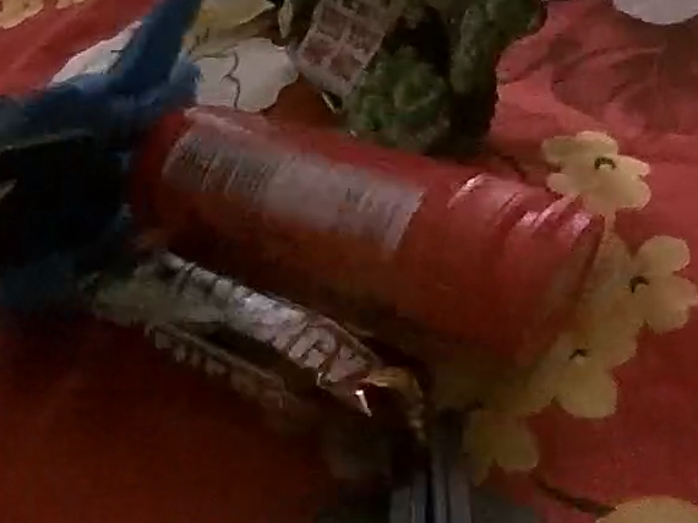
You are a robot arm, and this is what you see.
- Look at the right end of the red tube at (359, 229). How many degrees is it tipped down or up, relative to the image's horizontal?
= 18° down
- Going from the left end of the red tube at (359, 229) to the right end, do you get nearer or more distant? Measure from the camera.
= nearer
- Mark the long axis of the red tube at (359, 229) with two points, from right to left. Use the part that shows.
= (582, 303) and (136, 155)
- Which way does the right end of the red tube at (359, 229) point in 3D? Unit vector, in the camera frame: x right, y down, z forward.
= x=0.86, y=0.30, z=-0.42
